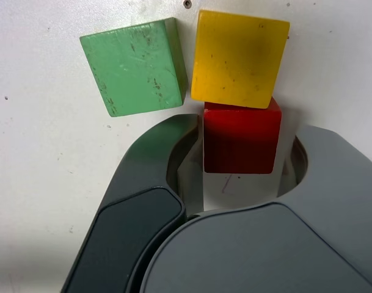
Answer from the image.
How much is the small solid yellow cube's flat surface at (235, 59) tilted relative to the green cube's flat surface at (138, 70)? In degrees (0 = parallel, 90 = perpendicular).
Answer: 3°
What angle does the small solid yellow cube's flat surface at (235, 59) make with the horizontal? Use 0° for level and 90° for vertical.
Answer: 4°
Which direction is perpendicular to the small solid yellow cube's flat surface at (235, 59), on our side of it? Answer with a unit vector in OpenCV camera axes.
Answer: x=-0.10, y=0.46, z=-0.88
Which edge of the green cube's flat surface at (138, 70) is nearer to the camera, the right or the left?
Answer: right
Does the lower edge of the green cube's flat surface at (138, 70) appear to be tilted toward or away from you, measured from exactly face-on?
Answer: away
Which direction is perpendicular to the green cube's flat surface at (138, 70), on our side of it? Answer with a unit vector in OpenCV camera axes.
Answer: x=-0.07, y=0.49, z=-0.87
